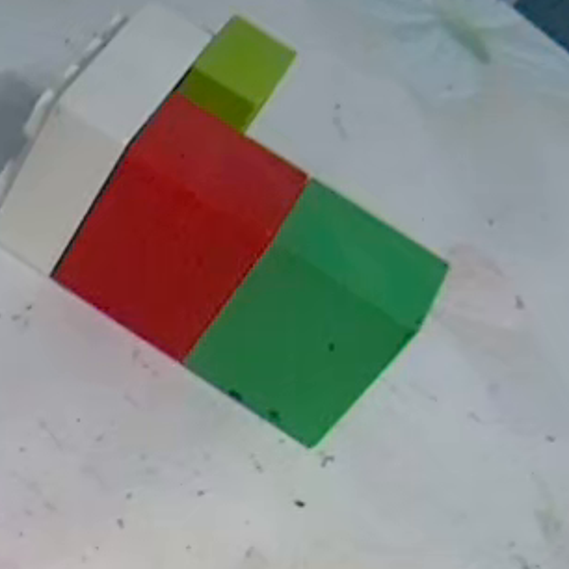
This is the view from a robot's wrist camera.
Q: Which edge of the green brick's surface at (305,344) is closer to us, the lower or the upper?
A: Upper
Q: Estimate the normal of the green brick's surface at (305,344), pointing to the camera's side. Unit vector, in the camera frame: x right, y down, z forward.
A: (-0.14, 0.36, -0.92)
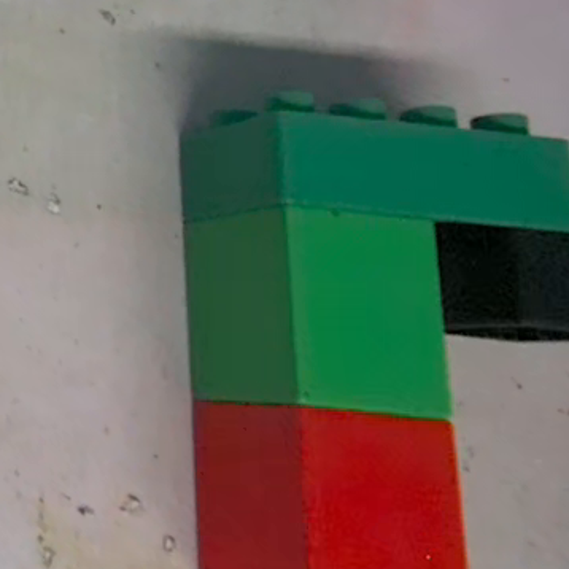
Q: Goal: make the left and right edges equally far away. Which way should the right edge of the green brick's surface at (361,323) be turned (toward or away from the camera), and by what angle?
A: Turn it 40 degrees toward the camera
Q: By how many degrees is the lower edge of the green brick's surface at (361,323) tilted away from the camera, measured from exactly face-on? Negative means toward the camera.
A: -4
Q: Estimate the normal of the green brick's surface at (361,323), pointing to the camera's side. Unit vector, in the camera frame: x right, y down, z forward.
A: (0.60, -0.08, -0.79)
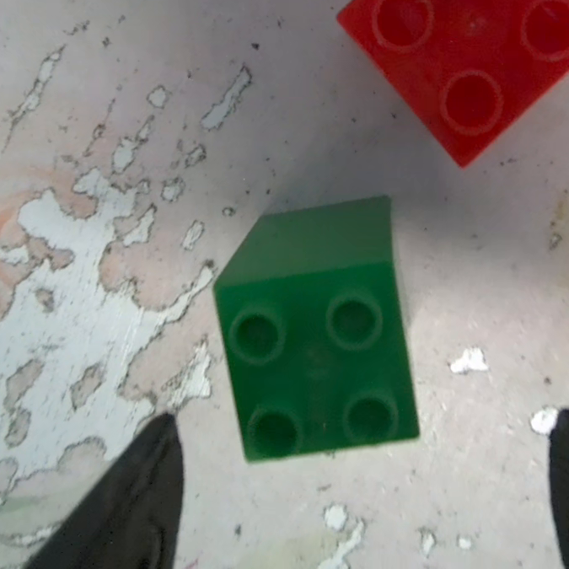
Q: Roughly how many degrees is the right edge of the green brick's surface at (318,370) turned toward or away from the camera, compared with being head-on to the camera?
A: 8 degrees toward
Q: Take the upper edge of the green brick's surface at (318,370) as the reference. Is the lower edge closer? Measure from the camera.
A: No
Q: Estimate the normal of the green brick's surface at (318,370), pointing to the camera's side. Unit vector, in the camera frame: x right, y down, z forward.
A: (-0.18, 0.33, -0.93)
